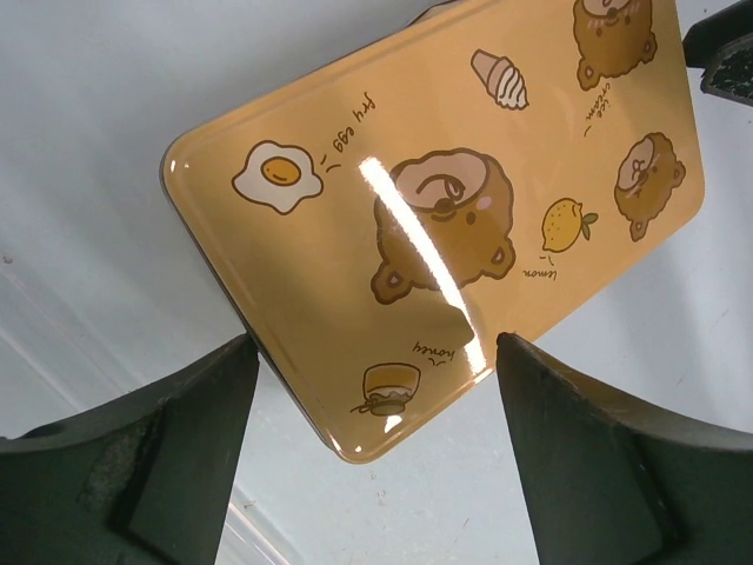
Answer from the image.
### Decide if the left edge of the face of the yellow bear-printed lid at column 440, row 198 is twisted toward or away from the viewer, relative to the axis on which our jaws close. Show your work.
Normal (right, down, forward): x=0.41, y=0.20, z=-0.89
Line between the fingertips: x=1.00, y=-0.01, z=-0.01
Result: Toward the viewer

